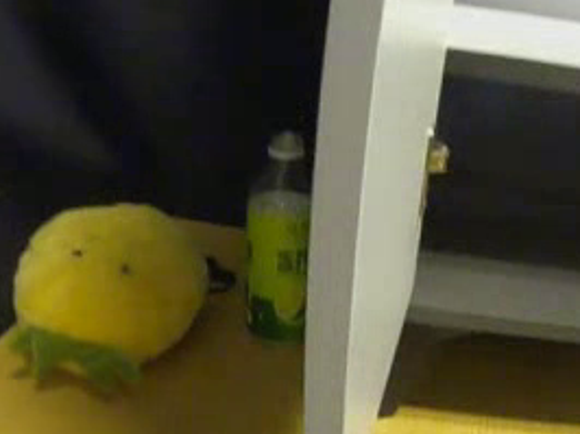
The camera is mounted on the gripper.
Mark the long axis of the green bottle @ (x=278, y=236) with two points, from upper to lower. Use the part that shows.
(x=287, y=132) and (x=274, y=340)

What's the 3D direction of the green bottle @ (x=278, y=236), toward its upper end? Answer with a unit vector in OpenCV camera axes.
(0.06, -0.94, -0.33)

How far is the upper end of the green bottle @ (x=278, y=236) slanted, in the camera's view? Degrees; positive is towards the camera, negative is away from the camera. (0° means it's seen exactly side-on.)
22

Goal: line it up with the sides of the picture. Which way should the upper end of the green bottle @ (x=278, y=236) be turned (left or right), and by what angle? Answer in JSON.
{"turn": "left", "degrees": 4}

